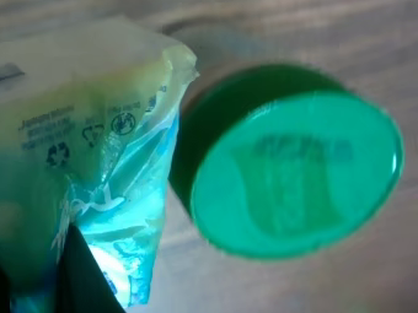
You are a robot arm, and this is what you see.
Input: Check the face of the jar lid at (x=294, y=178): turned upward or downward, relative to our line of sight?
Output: Down.
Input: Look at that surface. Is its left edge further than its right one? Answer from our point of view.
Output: No.
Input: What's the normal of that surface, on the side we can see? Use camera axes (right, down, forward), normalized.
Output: [0.37, 0.50, -0.78]
